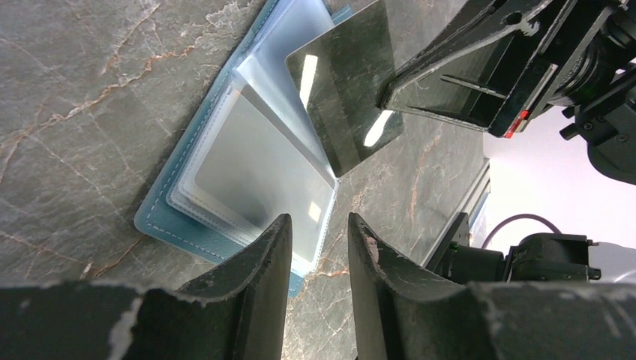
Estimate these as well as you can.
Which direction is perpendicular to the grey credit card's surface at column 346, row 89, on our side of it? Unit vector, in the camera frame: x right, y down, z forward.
[0.54, 0.54, -0.64]
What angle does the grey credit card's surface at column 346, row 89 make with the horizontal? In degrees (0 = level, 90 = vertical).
32 degrees
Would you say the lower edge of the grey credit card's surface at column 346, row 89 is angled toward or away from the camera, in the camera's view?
Away
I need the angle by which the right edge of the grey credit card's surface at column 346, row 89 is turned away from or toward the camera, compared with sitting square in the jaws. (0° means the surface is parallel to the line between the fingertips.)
33 degrees away
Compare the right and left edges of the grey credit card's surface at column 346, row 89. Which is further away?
Right
